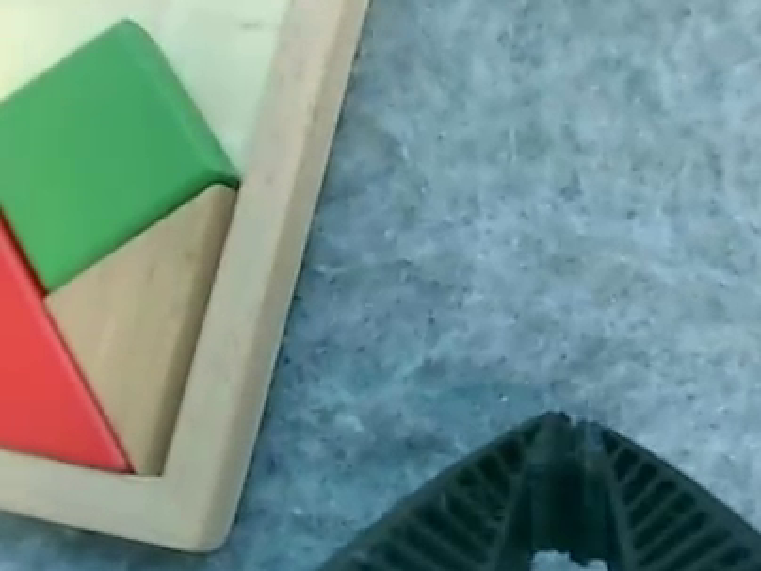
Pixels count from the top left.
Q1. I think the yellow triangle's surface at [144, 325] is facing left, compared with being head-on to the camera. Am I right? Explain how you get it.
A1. Normal (right, down, forward): [-0.28, -0.13, -0.95]
Result: yes

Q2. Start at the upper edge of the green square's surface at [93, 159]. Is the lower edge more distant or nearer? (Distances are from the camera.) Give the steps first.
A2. Normal (right, down, forward): [-0.31, -0.17, -0.94]
Result: nearer

